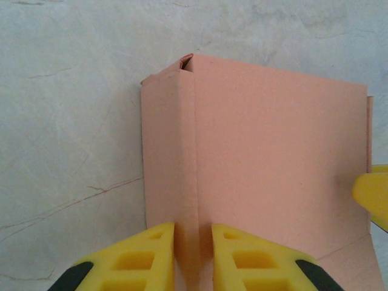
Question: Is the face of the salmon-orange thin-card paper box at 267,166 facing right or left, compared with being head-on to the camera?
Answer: Right.

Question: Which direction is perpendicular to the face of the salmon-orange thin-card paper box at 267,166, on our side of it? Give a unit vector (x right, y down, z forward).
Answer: (0.55, 0.02, -0.83)

